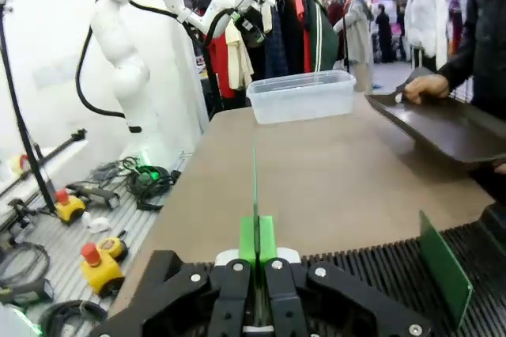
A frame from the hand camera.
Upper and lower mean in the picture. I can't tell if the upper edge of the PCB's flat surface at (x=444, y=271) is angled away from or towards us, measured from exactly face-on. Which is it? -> towards
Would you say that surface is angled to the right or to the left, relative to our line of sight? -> left
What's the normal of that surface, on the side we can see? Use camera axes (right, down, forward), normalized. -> (-0.92, 0.31, 0.22)
